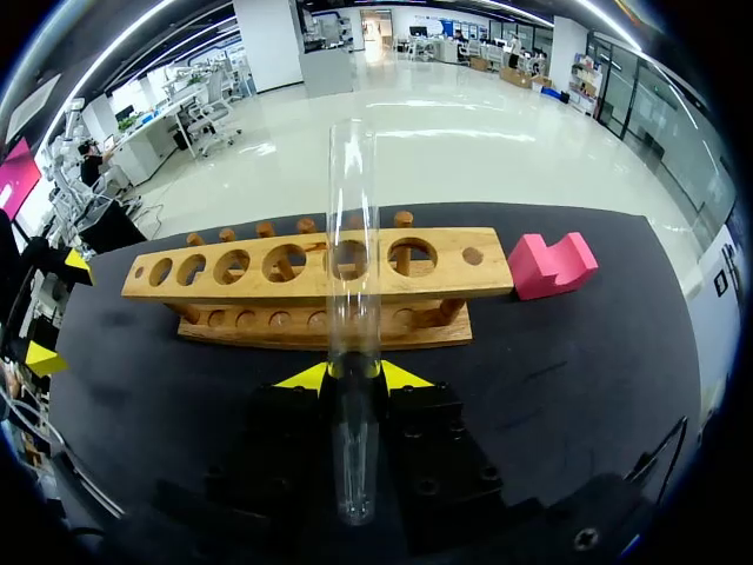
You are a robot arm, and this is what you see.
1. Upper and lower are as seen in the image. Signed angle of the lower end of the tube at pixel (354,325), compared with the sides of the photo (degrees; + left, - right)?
-1
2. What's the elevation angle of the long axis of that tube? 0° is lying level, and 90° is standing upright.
31°.
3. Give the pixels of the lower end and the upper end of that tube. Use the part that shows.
(360,525) and (352,120)
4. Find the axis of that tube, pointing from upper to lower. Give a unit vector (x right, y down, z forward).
(0.02, 1.00, -0.02)
